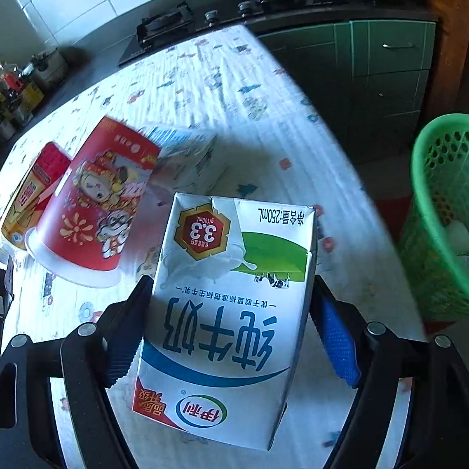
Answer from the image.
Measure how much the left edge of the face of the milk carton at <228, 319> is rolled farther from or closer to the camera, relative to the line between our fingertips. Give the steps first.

Normal (right, down, forward): x=-0.15, y=-0.28, z=-0.95
Line between the fingertips: x=1.00, y=0.00, z=0.02
Result: 10° farther from the camera

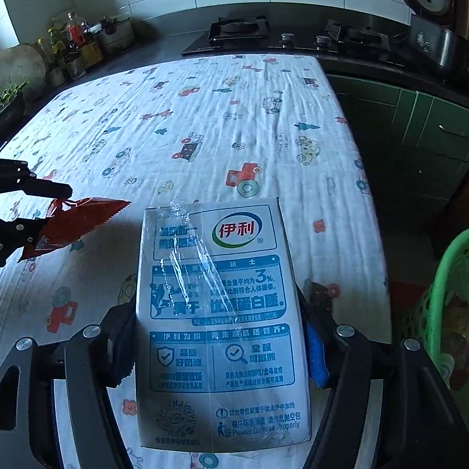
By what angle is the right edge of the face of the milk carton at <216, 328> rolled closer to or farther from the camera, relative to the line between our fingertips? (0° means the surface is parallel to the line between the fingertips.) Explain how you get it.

Normal (right, down, forward): x=-0.07, y=-0.53, z=-0.85
Line between the fingertips: x=1.00, y=0.00, z=0.08
Result: 8° closer to the camera

